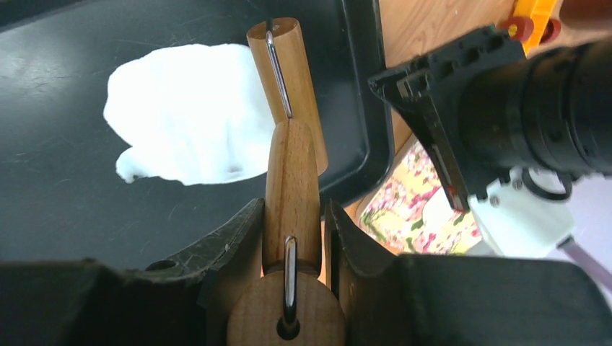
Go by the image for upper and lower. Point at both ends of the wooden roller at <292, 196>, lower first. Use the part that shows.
<289, 276> and <295, 119>
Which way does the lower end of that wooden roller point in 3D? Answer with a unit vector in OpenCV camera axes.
x=0.00, y=0.72, z=-0.69
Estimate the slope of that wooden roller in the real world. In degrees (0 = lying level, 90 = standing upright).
60 degrees.
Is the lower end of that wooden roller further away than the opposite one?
No.
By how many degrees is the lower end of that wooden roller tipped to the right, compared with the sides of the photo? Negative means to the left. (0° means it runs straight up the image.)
-2
